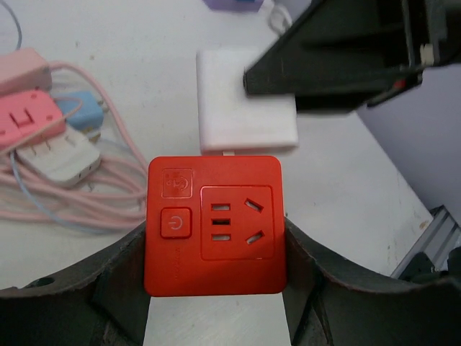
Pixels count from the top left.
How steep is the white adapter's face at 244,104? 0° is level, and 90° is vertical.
28 degrees
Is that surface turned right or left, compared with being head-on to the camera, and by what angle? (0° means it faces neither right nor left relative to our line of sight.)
12 degrees right
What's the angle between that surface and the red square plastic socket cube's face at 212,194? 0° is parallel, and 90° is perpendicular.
8 degrees
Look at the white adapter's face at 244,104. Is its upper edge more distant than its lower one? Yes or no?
yes
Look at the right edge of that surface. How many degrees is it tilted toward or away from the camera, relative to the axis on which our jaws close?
8 degrees away
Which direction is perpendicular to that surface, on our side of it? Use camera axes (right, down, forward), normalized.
[0.14, -0.16, -0.98]
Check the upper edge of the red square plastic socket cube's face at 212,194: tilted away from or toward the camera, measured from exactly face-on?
away
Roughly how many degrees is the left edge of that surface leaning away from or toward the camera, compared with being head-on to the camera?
0 degrees
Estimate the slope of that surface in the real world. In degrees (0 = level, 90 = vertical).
27 degrees
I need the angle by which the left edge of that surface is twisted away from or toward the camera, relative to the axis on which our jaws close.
4 degrees toward
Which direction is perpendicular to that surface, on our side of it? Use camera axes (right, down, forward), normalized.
[0.07, -0.28, -0.96]
